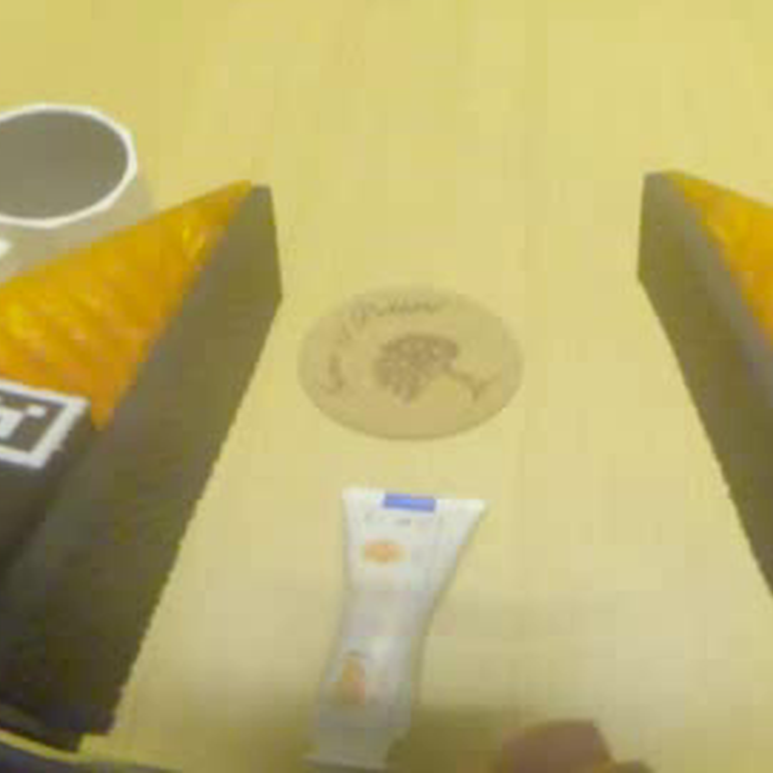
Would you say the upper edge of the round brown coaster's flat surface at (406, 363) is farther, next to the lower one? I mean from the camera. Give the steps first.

Normal (right, down, forward): (-0.02, -0.45, -0.89)
Result: yes

